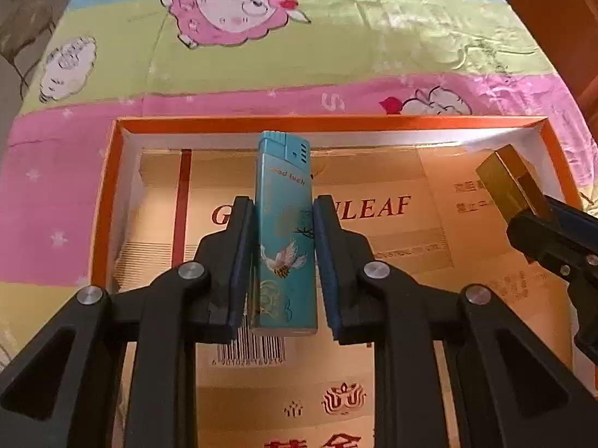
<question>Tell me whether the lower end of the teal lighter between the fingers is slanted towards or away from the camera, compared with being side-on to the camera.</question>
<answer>Towards the camera.</answer>
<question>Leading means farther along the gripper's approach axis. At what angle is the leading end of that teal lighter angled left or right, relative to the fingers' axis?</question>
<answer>Right by 1°.</answer>
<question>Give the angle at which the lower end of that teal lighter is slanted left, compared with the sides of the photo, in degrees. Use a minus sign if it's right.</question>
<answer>1</answer>
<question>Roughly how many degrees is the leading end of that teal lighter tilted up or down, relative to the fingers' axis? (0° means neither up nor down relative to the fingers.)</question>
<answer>Up by 34°.</answer>
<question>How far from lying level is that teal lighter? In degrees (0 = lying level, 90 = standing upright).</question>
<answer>5°.</answer>
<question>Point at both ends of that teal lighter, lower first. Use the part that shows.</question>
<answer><282, 334> and <286, 131></answer>
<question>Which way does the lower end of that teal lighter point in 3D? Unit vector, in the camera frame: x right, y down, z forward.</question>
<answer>[0.00, 0.92, -0.39]</answer>
